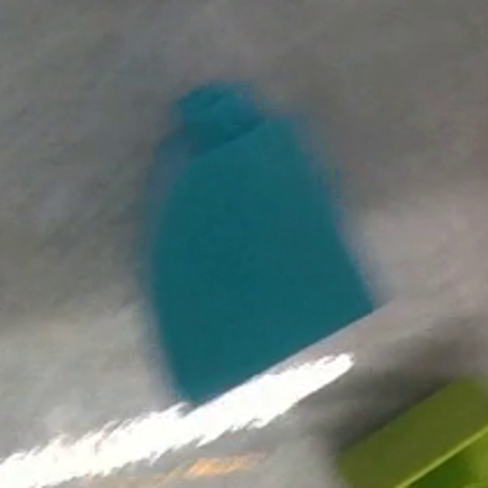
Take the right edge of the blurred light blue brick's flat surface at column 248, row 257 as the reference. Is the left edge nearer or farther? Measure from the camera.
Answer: nearer
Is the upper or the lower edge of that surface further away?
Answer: lower
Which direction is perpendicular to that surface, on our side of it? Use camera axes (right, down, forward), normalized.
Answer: (0.17, 0.19, -0.97)
